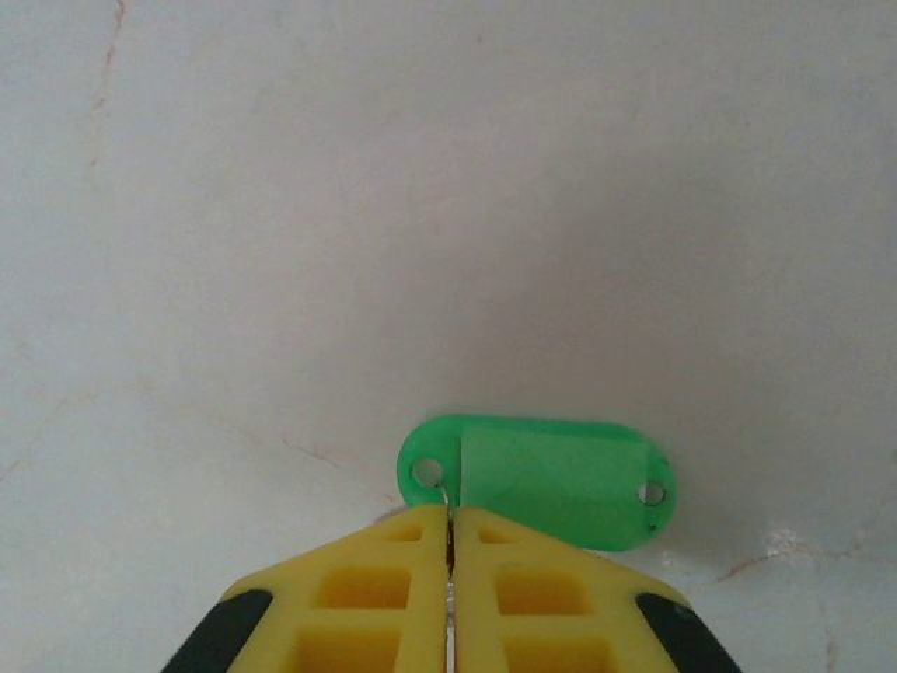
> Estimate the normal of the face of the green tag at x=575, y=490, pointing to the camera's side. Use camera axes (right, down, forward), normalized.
x=-0.22, y=0.15, z=-0.96
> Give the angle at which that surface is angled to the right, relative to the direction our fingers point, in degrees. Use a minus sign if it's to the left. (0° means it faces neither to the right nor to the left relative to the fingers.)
-13
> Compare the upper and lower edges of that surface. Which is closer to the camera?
The upper edge.
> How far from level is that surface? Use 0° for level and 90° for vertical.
5 degrees.
